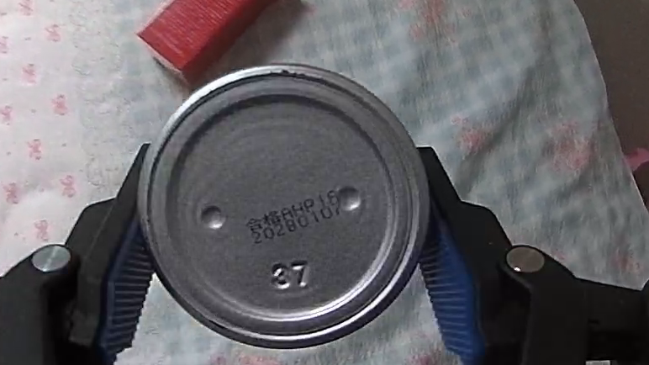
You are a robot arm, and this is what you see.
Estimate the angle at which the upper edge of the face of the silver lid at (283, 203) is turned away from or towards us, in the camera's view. towards by 8°
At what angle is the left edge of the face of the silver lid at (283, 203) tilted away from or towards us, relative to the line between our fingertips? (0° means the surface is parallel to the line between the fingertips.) away by 3°
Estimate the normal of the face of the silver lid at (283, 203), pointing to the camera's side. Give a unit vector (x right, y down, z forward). x=0.03, y=0.09, z=-1.00
